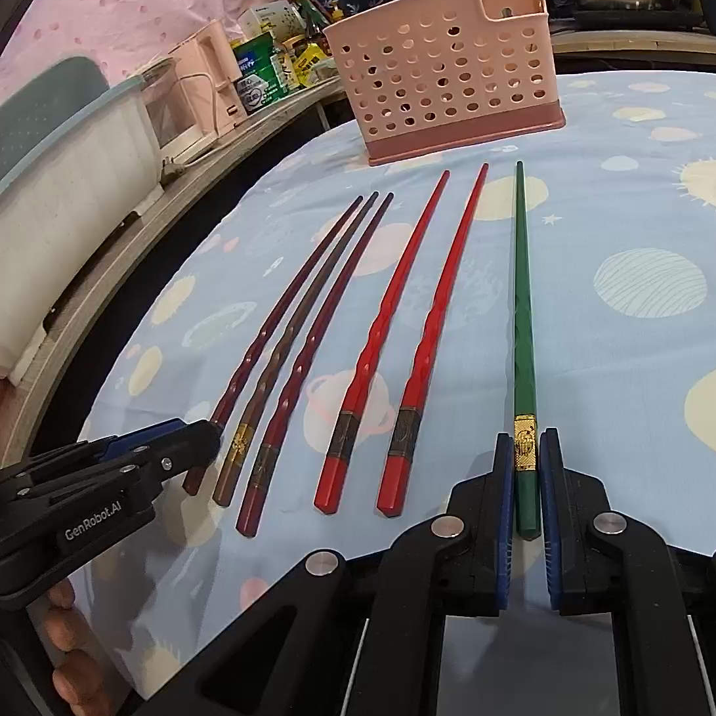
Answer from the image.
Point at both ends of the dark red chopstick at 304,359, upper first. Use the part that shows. 391,193 and 244,536
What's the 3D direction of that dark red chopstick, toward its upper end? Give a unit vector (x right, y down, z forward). [0.29, -0.79, 0.54]
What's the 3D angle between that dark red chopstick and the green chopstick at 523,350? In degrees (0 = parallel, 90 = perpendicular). 5 degrees.
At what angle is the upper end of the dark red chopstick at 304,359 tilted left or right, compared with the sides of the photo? 23 degrees right.
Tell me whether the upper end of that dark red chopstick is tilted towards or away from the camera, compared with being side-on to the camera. Away from the camera.
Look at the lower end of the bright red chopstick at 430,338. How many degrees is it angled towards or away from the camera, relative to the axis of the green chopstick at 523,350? 4 degrees away from the camera.
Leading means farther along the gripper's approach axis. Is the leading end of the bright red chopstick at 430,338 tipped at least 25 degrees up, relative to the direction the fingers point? Yes.
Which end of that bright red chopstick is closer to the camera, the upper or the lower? The lower end.
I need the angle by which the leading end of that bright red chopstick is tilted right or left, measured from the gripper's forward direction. 4 degrees right.
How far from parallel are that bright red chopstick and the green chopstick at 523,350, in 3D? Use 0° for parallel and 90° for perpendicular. 5 degrees.
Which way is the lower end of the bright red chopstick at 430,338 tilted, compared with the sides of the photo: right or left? Left.
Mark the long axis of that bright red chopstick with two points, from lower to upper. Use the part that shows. 387,516 and 486,163
